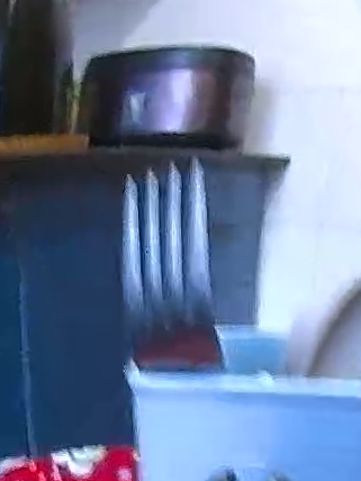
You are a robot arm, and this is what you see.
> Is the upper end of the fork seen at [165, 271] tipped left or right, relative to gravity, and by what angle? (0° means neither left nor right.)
5 degrees left.
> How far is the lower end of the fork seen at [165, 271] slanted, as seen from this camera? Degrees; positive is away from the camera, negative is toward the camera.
-1
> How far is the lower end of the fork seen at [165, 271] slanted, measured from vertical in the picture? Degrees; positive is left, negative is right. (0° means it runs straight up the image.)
-5
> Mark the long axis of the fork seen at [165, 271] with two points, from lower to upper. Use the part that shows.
[176, 376] and [158, 167]
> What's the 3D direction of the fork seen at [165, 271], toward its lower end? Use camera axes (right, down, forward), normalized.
(0.12, 0.99, -0.06)
